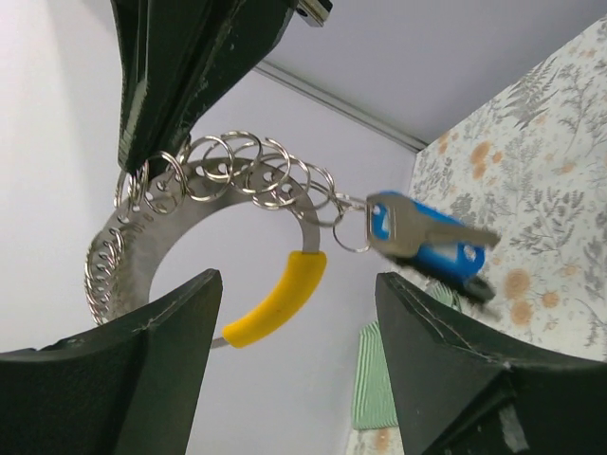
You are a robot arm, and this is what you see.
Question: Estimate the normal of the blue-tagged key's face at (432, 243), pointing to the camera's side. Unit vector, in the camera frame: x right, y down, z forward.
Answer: [0.18, -0.22, -0.96]

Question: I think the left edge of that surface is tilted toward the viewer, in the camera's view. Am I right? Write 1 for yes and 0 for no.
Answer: 1

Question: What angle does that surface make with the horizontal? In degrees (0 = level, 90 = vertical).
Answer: 84 deg

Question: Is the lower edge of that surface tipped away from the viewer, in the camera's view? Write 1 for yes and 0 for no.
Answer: 0

